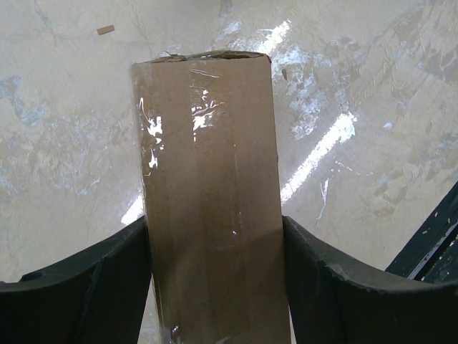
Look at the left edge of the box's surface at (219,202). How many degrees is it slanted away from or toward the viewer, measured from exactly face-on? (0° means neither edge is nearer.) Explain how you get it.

Normal (right, down, forward): [0.11, 0.03, -0.99]
Result: toward the viewer by 4 degrees

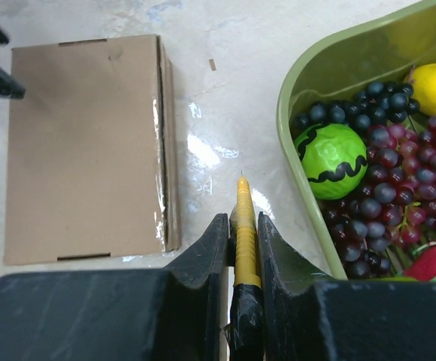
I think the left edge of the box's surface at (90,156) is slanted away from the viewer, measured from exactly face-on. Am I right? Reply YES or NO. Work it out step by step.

Normal (right, down, forward): [-0.13, -0.17, -0.98]
Result: YES

